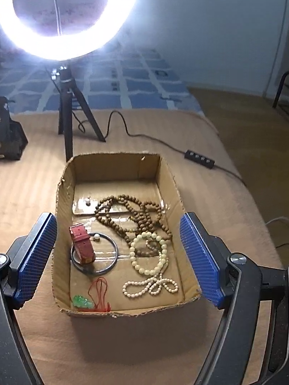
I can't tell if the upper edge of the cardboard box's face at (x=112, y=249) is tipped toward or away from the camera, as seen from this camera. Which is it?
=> Away from the camera.
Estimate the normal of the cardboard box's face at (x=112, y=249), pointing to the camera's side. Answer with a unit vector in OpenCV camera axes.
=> (0.10, -0.66, -0.75)
